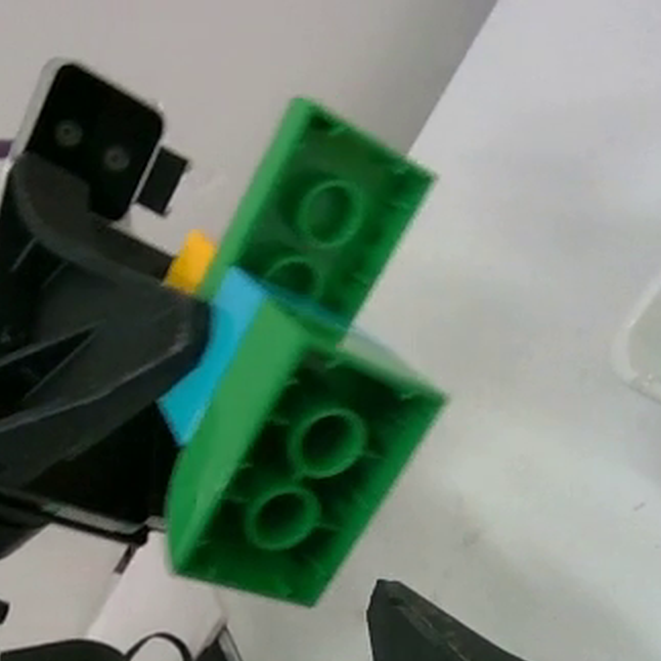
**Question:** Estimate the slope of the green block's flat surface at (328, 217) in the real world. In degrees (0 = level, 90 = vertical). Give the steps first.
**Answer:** Normal (right, down, forward): [0.42, 0.35, -0.83]
Up: [-0.78, -0.45, -0.44]
Result: 83°

